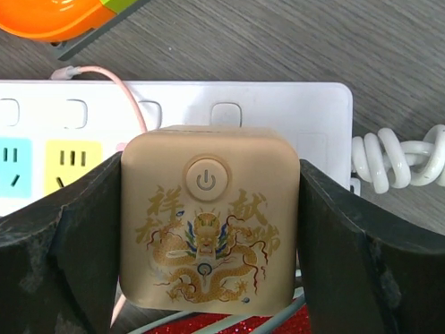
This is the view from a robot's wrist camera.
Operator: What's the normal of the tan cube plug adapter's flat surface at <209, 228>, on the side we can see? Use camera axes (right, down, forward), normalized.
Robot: x=-0.04, y=0.12, z=-0.99
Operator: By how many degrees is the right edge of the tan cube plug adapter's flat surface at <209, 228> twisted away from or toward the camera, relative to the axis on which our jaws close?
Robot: Toward by 3 degrees
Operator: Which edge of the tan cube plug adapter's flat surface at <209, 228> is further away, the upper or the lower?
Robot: Lower
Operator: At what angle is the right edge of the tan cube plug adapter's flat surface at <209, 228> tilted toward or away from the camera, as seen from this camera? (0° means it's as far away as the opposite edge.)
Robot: Toward by 4 degrees
